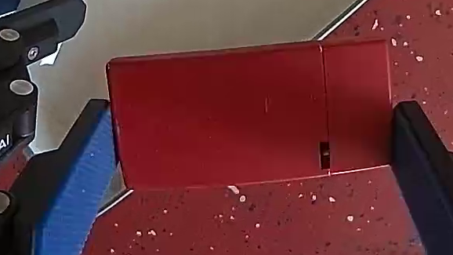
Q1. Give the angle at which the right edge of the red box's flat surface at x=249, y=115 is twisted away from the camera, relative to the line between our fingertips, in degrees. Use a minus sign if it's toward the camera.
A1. 1

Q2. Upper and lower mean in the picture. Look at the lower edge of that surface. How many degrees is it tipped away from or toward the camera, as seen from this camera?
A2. 13° away

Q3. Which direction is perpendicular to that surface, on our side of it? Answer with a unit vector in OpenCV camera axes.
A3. (-0.04, 0.25, -0.97)

